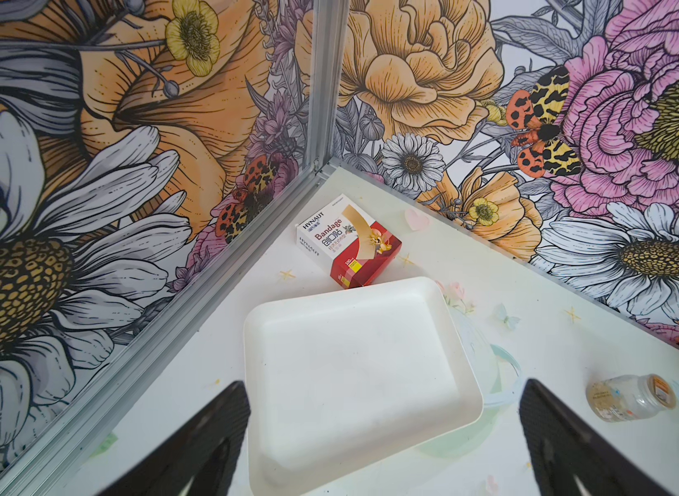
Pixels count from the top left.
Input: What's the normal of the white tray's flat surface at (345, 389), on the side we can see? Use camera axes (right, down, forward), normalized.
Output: (0.13, -0.56, -0.82)
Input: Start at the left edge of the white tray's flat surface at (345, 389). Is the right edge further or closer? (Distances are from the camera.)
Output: Further.
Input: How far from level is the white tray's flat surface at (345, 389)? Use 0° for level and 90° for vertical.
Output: 0°.
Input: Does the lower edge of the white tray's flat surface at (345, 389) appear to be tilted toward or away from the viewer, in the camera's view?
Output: Toward the viewer.
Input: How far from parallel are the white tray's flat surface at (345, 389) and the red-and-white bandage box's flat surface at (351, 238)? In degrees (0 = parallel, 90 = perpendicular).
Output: 1°.
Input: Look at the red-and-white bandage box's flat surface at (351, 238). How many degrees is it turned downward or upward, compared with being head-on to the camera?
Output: 36° upward.
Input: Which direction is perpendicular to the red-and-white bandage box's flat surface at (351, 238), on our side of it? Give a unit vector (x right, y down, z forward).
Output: (0.12, -0.56, -0.82)
